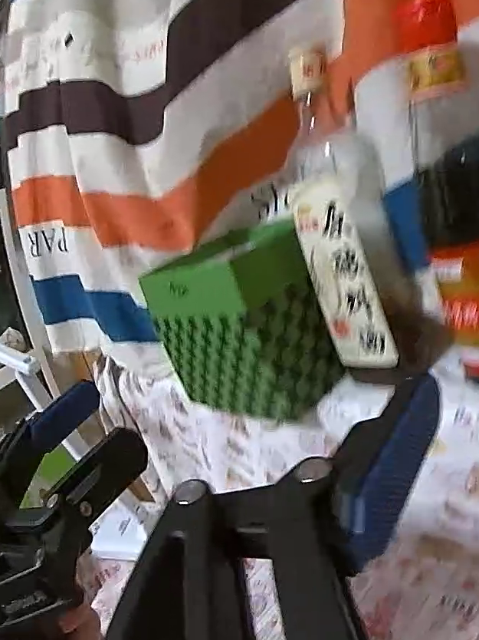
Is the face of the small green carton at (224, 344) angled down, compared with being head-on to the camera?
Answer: yes
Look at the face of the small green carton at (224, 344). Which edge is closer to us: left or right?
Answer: the right edge
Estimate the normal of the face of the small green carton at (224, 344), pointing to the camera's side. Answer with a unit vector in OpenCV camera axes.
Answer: x=-0.70, y=0.46, z=-0.54
